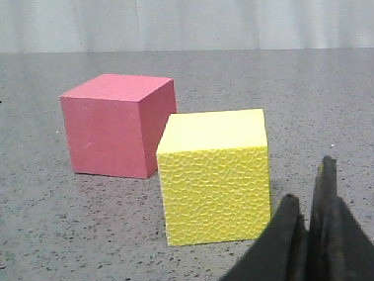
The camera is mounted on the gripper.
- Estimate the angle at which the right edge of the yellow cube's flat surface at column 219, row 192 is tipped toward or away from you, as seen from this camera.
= 4 deg toward me
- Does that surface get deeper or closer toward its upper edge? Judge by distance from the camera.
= closer
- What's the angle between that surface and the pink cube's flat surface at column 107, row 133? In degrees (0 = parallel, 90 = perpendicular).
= 15 deg
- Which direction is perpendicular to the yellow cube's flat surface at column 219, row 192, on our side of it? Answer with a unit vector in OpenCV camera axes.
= x=-0.12, y=0.39, z=-0.91
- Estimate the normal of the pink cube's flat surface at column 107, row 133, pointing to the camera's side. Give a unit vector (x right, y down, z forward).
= x=-0.38, y=0.39, z=-0.84
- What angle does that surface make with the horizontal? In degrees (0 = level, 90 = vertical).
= 90 deg
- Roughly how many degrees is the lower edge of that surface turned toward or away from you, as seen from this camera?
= 26 deg away from me
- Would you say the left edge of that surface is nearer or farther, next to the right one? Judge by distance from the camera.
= farther
